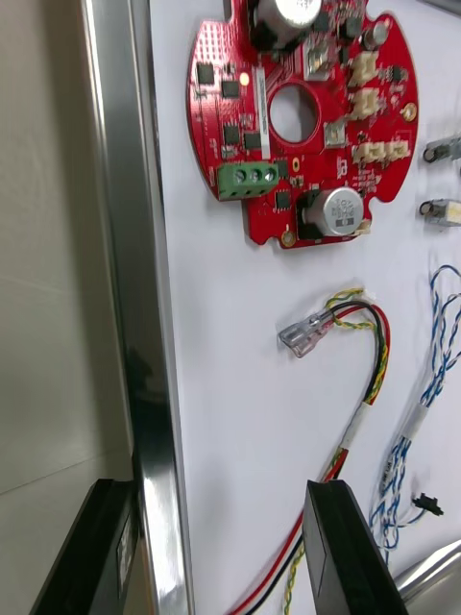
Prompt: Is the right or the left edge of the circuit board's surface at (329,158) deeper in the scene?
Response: right

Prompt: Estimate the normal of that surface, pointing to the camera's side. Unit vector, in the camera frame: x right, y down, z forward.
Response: (0.32, 0.20, -0.93)

